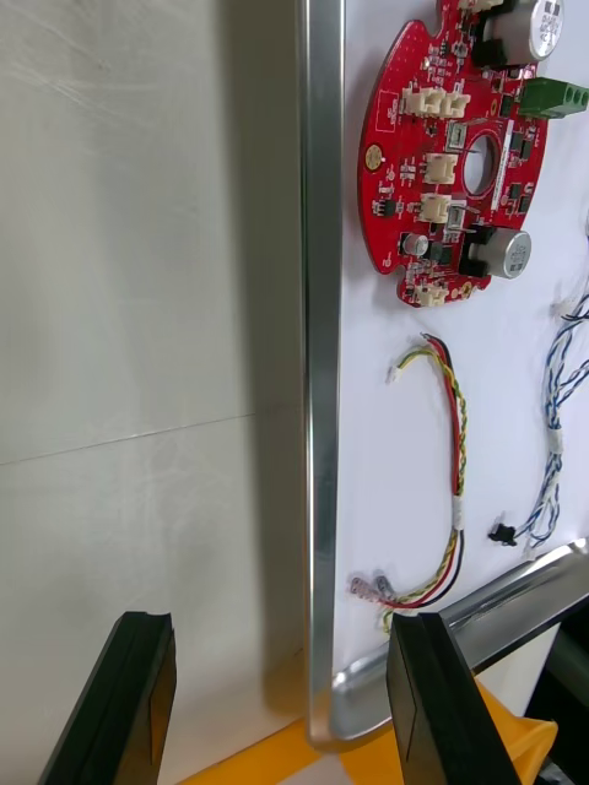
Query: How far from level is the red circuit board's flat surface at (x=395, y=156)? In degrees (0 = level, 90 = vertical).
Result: 2°
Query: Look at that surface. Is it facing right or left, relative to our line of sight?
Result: right
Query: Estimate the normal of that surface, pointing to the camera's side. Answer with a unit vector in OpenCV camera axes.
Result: x=0.49, y=0.37, z=-0.79
